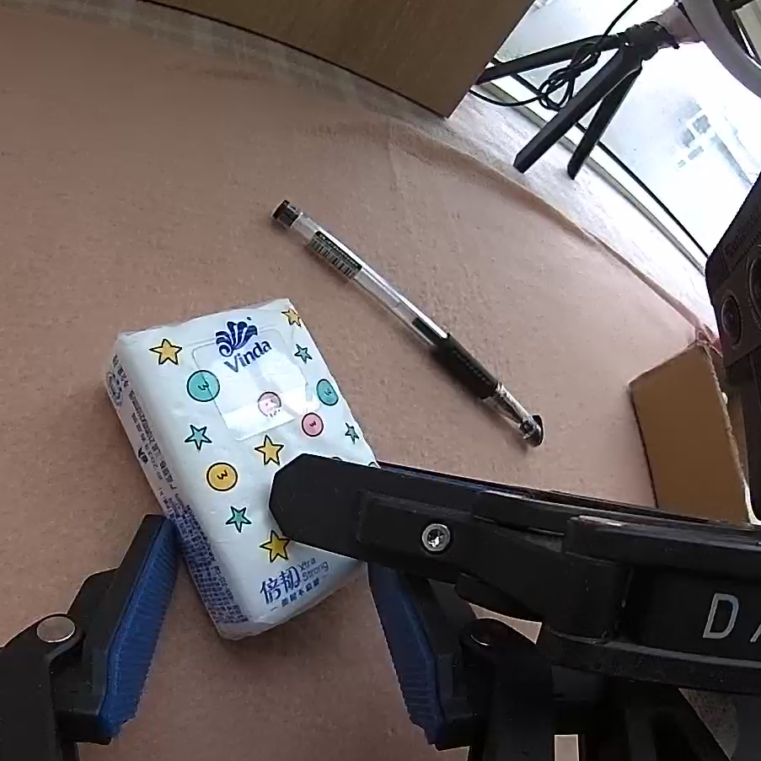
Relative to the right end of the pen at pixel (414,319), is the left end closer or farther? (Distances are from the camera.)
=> closer
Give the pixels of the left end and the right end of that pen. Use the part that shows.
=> (278,206) and (542,441)
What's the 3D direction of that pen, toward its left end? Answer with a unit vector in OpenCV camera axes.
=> x=-0.74, y=-0.63, z=-0.23
